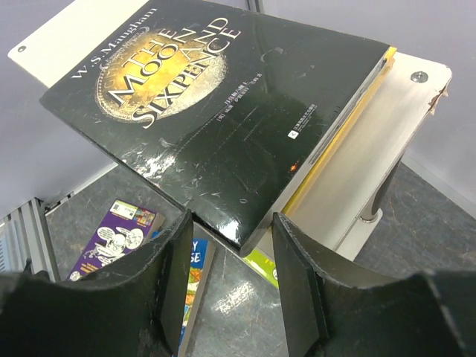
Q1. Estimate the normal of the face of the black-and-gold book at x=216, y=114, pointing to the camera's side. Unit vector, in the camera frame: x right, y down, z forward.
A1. [-0.18, -0.48, -0.86]

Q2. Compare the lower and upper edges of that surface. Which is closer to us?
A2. The lower edge

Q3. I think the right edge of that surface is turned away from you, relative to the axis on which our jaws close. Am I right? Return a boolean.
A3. False

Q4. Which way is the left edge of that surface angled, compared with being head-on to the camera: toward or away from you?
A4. Away from me

